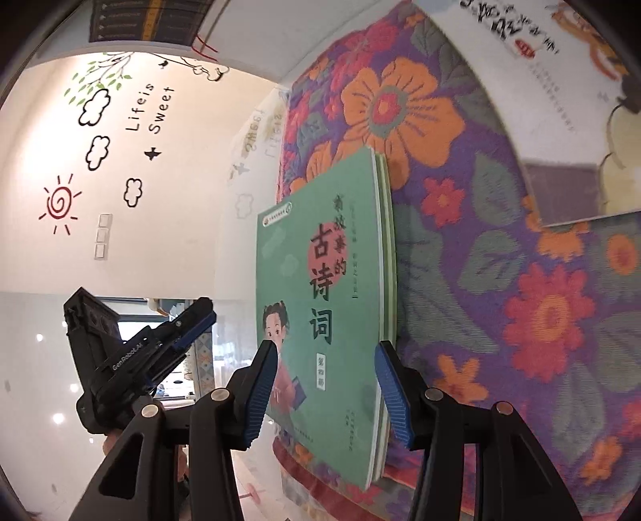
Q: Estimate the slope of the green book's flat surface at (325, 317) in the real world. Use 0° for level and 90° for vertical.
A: 2°
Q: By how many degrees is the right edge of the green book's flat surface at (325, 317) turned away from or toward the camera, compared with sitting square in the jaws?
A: toward by 52°
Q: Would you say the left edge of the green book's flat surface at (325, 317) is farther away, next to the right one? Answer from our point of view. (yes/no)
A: yes
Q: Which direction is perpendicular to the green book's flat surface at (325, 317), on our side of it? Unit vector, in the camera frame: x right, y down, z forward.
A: [-0.78, -0.09, -0.61]
